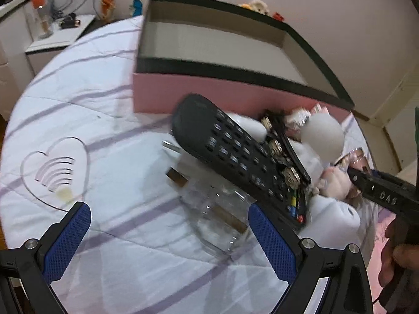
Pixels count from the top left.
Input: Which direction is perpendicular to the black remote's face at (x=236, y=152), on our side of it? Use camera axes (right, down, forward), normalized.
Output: x=0.60, y=-0.35, z=-0.72
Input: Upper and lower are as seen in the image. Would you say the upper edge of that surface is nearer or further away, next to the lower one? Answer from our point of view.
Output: further away
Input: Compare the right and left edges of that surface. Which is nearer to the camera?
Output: left
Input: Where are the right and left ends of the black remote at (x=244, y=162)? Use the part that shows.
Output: (x=309, y=218) and (x=174, y=109)
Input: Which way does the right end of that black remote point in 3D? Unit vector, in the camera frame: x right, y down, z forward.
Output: x=0.76, y=0.54, z=0.37
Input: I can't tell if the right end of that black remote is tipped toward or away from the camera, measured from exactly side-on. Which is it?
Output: away
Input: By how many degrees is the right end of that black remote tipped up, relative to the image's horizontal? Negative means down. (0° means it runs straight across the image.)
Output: -39
